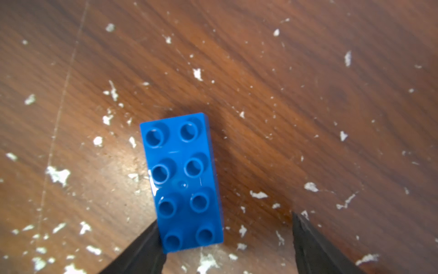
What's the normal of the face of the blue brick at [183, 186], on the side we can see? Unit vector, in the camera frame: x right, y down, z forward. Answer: (0.01, 0.03, -1.00)
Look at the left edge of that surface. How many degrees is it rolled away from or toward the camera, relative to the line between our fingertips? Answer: Toward by 4°.
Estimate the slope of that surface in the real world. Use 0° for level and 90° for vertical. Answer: 2°.
